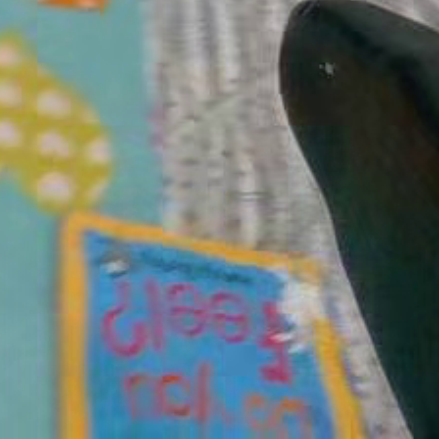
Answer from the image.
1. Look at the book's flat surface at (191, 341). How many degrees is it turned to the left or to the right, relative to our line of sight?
Right by 30 degrees
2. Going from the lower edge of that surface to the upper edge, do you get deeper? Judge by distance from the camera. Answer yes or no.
Yes
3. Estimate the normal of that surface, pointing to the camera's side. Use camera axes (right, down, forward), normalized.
[0.47, -0.52, -0.71]
